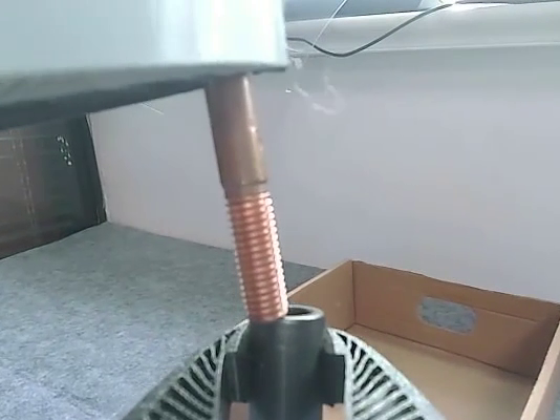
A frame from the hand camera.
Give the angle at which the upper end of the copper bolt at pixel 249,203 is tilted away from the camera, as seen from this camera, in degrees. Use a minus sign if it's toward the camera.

-4

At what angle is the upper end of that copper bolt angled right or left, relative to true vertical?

5 deg left

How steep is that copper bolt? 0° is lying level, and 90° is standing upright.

79 deg

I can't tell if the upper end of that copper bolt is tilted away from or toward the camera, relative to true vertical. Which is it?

away

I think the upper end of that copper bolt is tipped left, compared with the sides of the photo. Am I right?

yes

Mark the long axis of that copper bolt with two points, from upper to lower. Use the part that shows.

223,78 and 273,321

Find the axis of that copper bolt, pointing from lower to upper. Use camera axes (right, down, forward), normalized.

(-0.18, -0.98, -0.09)

